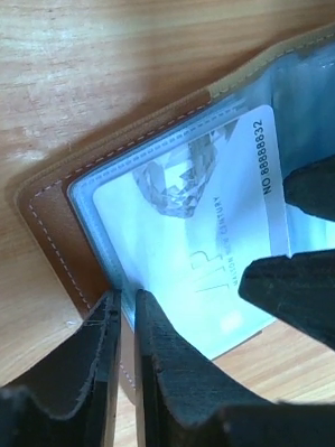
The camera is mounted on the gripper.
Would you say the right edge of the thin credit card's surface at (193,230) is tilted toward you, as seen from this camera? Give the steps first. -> Normal (right, down, forward): (0.43, 0.40, -0.81)
Result: no
